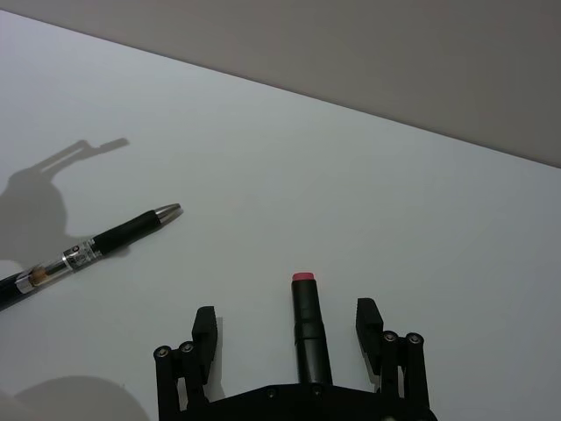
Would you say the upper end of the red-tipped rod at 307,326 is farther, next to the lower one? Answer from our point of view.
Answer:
yes
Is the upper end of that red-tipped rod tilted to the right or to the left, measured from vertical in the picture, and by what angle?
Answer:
7° left
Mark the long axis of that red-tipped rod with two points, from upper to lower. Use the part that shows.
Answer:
301,272 and 315,385
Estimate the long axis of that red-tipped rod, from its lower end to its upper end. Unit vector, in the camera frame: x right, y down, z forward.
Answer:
x=-0.07, y=-0.76, z=0.64
